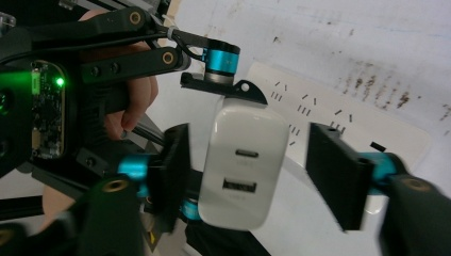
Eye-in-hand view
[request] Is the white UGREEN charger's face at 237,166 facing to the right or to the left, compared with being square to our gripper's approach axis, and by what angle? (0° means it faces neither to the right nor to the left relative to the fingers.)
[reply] Left by 4 degrees
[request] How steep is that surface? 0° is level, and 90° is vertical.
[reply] 47 degrees
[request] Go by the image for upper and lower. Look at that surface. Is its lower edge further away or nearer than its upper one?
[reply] Further away
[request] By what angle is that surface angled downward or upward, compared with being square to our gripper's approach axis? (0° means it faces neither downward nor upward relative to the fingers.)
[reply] Down by 3 degrees
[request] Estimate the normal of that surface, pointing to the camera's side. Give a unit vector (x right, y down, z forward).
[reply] [-0.06, 0.35, -0.93]
